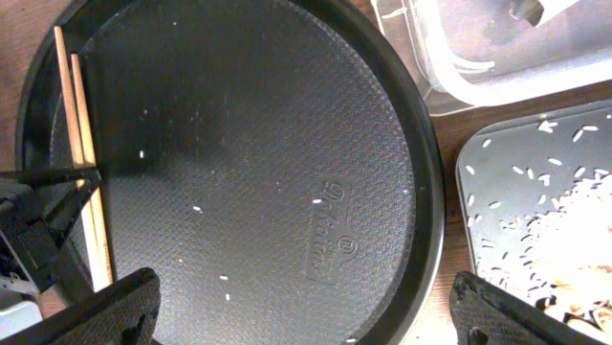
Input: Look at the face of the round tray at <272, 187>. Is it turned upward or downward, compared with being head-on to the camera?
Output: Downward
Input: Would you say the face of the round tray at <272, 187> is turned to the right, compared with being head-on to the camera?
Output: No
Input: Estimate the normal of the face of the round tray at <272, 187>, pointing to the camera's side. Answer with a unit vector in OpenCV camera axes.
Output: x=-0.25, y=0.17, z=-0.95
